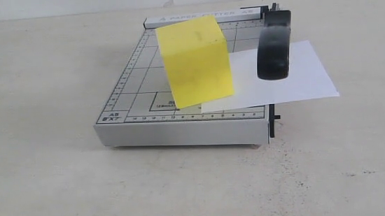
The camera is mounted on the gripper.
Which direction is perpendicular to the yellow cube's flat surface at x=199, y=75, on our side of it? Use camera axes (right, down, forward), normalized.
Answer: x=0.16, y=0.56, z=-0.81
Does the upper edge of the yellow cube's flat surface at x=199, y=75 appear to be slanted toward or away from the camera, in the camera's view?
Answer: Toward.
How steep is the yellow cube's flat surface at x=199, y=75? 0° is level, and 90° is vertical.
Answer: 89°.
